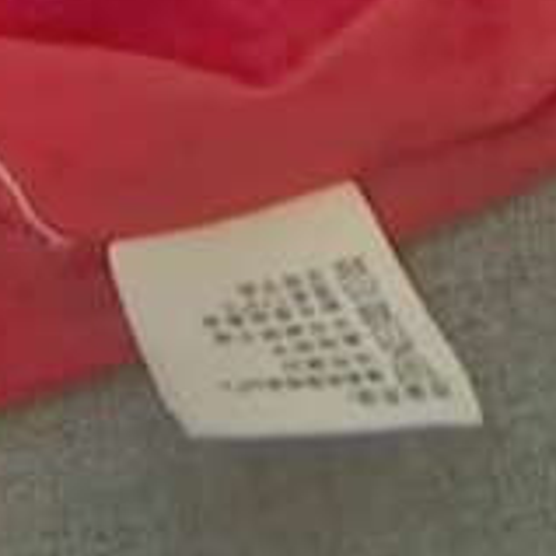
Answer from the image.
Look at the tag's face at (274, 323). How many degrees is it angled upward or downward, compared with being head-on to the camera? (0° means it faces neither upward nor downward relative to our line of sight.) Upward by 21°
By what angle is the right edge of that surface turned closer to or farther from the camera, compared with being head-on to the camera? Closer to the camera by 6°
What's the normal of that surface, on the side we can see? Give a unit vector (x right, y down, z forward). x=-0.10, y=-0.37, z=-0.92
